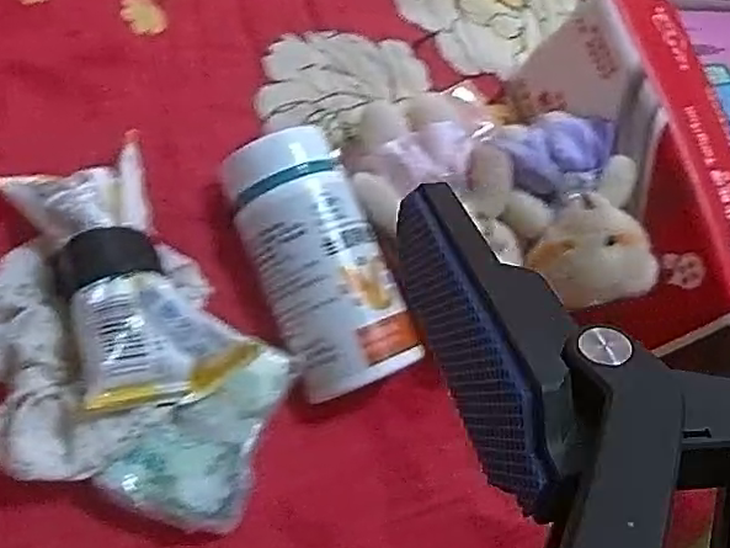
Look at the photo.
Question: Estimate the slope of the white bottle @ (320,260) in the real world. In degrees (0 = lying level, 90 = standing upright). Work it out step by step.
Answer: Ends: lower (371,386); upper (267,133)
Axis, upper to lower (right, down, forward): x=0.39, y=0.91, z=-0.11
Up: x=0.41, y=-0.32, z=-0.85
Result: 2°

